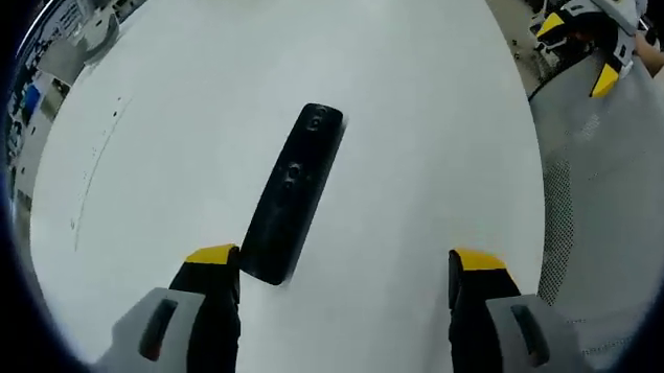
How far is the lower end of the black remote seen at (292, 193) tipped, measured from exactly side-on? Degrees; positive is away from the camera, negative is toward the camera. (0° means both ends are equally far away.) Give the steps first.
Ends: lower (263, 281); upper (325, 105)
Axis, upper to lower (right, down, forward): (-0.28, 0.92, -0.26)
Result: -12
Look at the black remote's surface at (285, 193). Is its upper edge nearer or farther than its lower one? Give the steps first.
Normal (right, down, forward): (0.01, -0.27, -0.96)
Result: Farther
